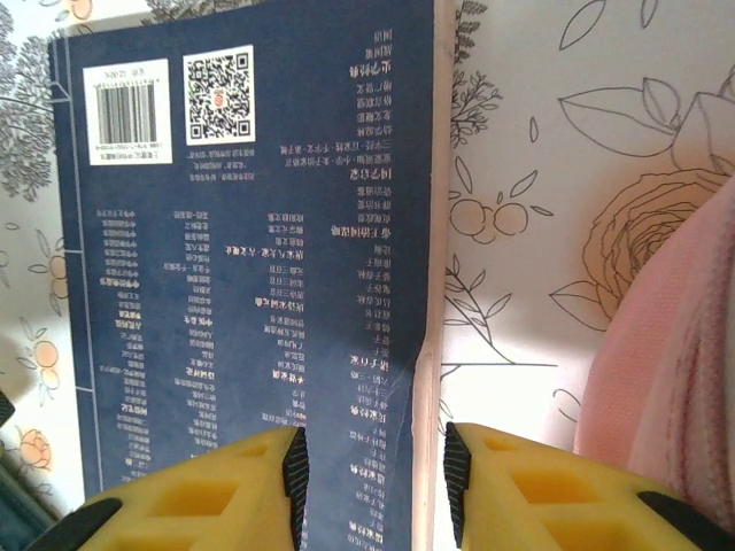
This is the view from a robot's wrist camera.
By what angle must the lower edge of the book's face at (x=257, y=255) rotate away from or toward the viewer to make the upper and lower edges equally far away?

turn it 7 degrees toward the viewer

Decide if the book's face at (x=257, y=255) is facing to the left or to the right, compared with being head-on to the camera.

to the left

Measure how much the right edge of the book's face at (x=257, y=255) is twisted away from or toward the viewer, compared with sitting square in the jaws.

21 degrees toward the viewer

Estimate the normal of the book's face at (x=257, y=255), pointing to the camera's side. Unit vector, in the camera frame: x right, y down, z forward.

[-0.37, 0.13, -0.92]

